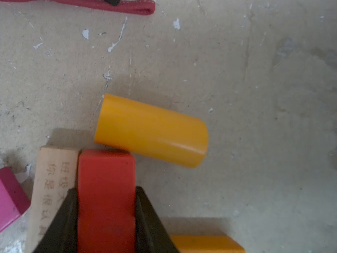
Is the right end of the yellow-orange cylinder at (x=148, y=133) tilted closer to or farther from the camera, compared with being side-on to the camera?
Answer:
farther
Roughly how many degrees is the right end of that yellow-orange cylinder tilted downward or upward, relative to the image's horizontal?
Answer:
17° down
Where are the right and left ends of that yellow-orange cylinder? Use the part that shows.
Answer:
(x=207, y=151) and (x=98, y=117)
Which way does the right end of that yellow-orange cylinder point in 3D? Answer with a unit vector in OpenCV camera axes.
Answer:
[0.91, 0.26, 0.33]
